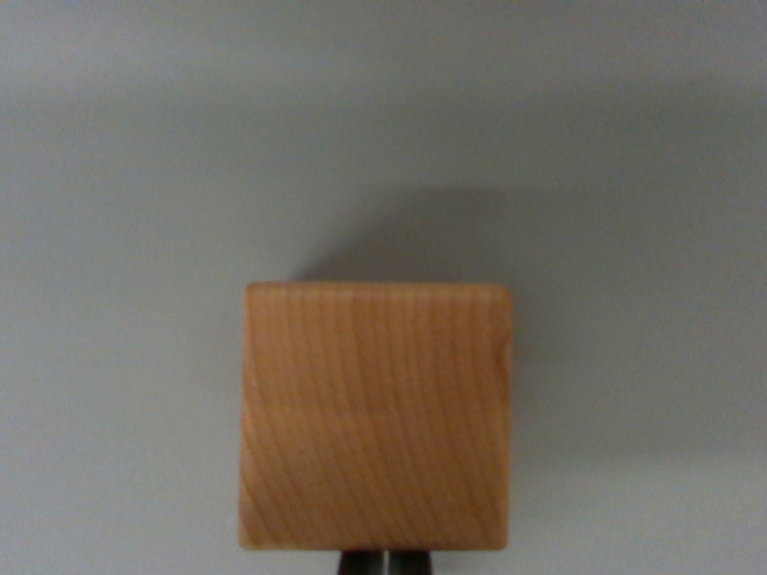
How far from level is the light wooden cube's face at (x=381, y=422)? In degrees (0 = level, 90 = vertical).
2 deg

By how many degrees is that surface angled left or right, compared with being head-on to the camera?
0 deg

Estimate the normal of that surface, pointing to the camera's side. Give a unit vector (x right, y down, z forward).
x=0.01, y=0.04, z=-1.00

